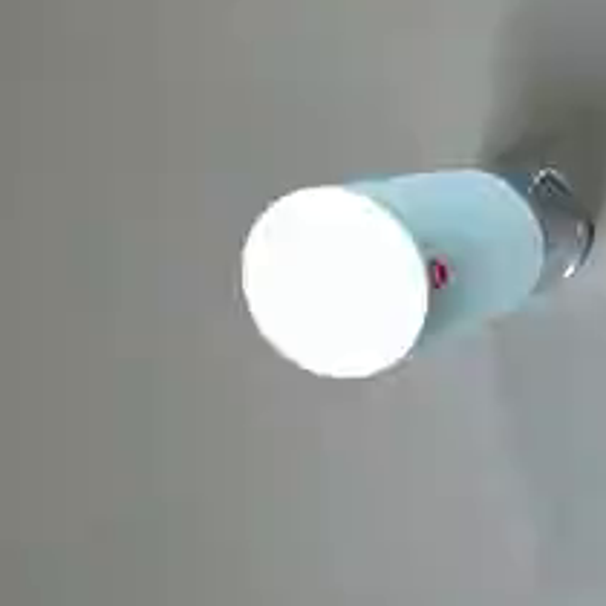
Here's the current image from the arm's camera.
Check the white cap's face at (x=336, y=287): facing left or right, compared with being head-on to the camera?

left

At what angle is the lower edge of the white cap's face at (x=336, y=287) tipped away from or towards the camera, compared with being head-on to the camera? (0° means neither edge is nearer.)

away by 9°

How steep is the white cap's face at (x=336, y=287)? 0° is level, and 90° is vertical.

1°

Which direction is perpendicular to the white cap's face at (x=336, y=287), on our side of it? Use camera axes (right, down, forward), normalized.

x=-0.49, y=0.15, z=-0.86

